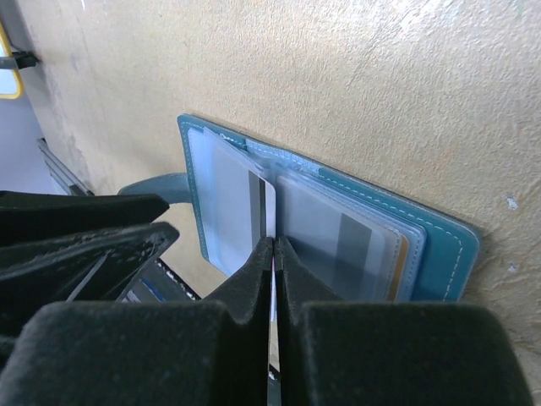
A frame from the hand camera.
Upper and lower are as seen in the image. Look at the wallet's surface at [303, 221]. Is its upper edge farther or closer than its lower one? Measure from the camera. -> closer
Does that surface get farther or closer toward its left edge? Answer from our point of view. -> farther
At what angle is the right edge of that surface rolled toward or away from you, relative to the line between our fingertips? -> toward me by 46°
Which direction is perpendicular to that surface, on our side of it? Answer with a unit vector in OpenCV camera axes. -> x=-0.73, y=0.35, z=-0.58
